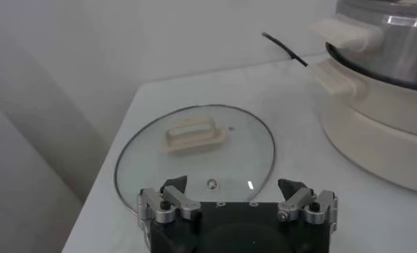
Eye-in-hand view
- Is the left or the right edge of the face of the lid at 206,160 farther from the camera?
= Left
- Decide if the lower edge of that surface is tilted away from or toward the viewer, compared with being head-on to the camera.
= Toward
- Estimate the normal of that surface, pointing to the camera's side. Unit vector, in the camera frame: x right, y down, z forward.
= (-0.16, -0.78, -0.61)
